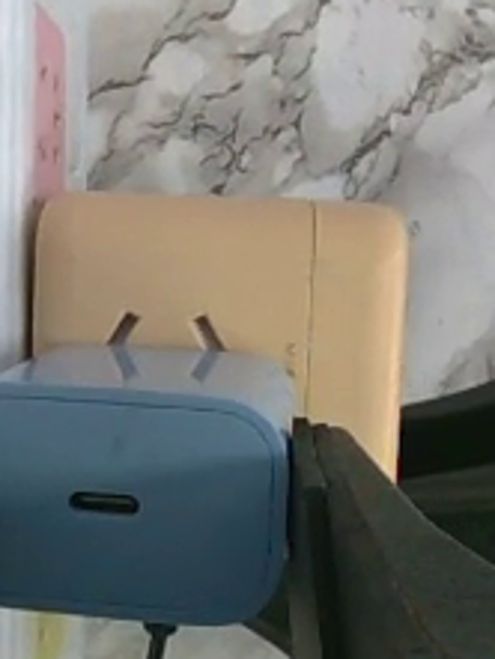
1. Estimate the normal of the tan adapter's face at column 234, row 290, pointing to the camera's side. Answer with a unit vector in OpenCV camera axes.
[0.00, 0.06, -1.00]
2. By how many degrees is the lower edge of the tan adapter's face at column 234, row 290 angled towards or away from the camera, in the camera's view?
2° away.
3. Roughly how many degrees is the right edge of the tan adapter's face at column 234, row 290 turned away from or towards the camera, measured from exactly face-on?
1° towards.
